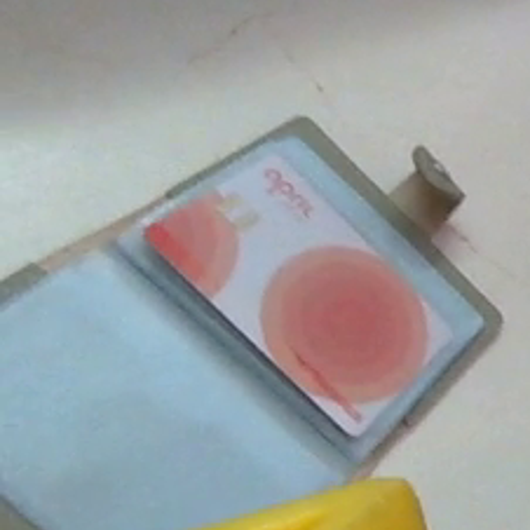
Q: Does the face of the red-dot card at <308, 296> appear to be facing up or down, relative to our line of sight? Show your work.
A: Normal (right, down, forward): [0.36, -0.45, -0.82]
Result: up
